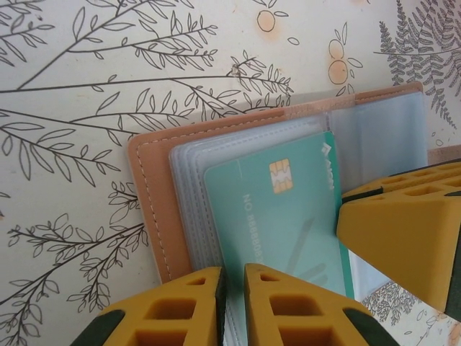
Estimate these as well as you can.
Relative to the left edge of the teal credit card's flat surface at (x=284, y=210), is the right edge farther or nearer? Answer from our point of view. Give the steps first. Normal (right, down, forward): x=0.47, y=0.07, z=-0.88
Result: Farther.
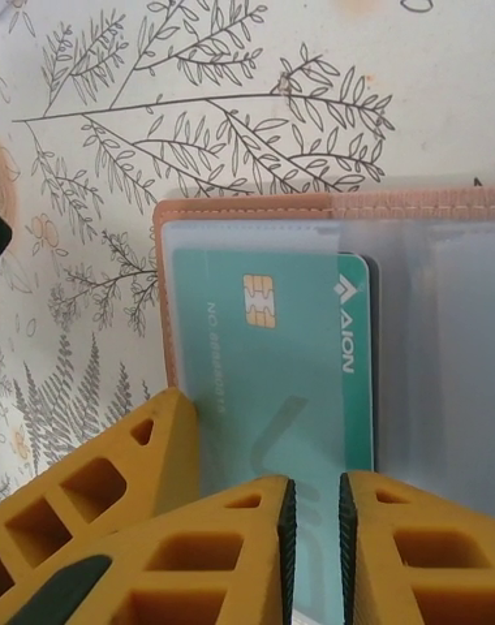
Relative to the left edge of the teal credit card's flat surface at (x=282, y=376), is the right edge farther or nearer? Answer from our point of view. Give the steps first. Normal (right, down, forward): x=-0.69, y=0.23, z=-0.68
Result: Nearer.
